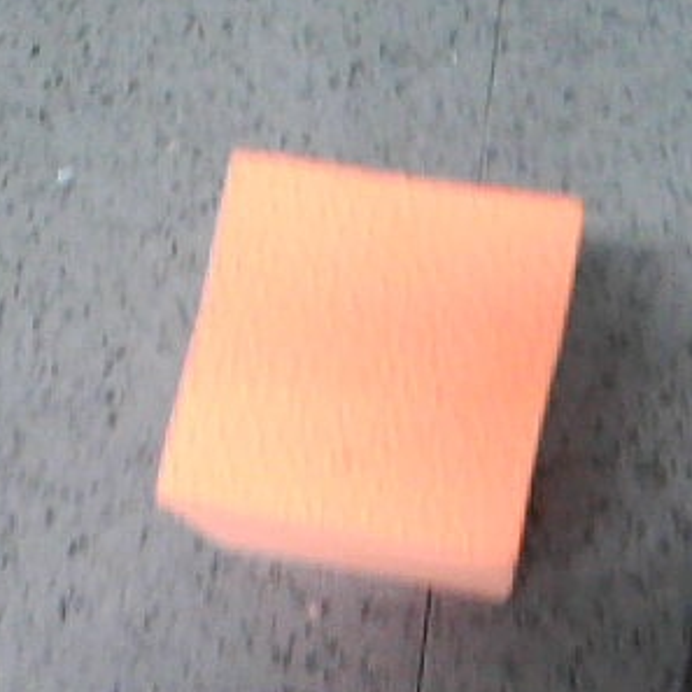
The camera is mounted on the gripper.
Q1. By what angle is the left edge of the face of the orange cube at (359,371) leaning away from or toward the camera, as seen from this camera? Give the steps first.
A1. Normal (right, down, forward): [-0.07, -0.31, -0.95]
Result: 4° away from the camera.

